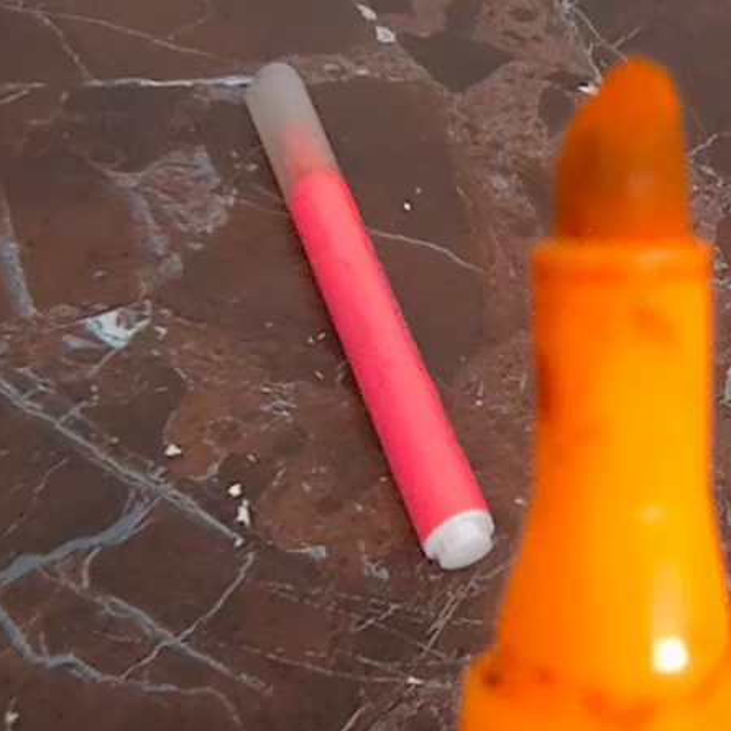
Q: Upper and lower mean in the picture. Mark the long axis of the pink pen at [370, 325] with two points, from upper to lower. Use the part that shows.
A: [265, 66] and [469, 565]
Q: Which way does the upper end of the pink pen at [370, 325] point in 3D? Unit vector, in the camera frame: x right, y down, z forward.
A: x=-0.32, y=-0.78, z=0.54
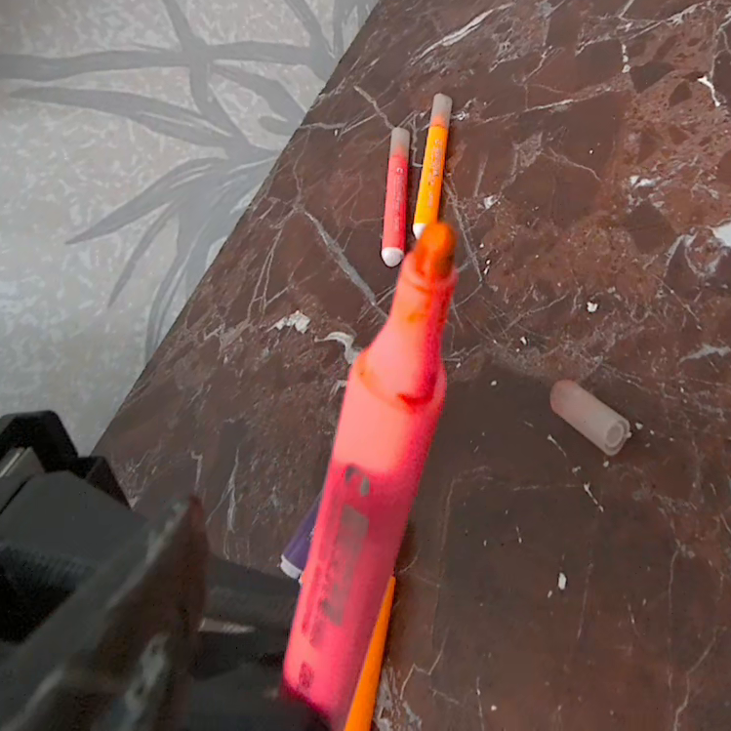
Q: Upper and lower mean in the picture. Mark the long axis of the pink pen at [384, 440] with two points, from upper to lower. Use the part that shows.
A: [444, 224] and [305, 721]
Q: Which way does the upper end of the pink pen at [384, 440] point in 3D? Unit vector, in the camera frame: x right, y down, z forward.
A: x=0.20, y=-0.76, z=-0.61
